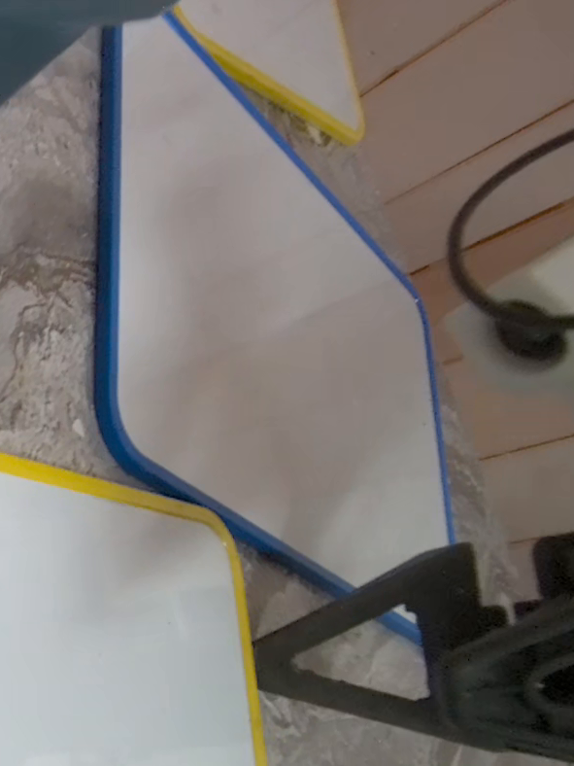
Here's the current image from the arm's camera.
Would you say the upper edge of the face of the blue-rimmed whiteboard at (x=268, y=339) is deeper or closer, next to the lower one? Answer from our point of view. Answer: Deeper.
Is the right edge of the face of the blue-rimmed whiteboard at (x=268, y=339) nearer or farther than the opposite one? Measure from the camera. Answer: Farther.
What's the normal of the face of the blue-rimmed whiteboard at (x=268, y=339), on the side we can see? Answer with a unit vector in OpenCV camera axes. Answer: x=0.89, y=-0.31, z=-0.32
